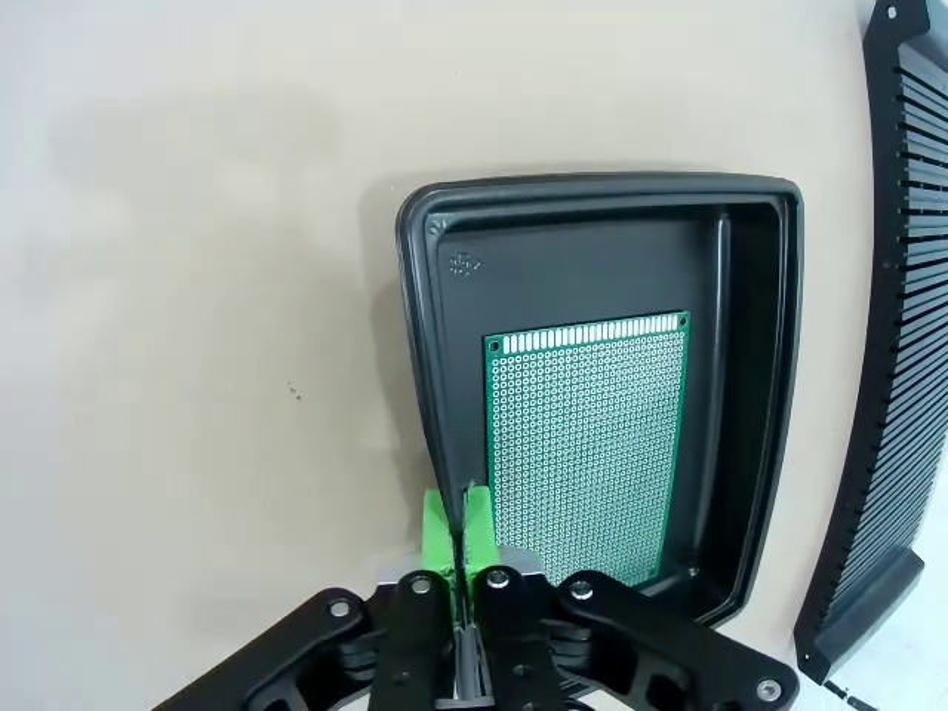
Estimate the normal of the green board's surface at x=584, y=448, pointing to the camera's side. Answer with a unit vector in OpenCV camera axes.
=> x=0.36, y=0.26, z=-0.90
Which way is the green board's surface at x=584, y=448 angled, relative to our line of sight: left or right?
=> right
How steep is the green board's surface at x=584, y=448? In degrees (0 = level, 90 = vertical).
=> 2°
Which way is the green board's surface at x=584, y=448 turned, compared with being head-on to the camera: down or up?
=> down
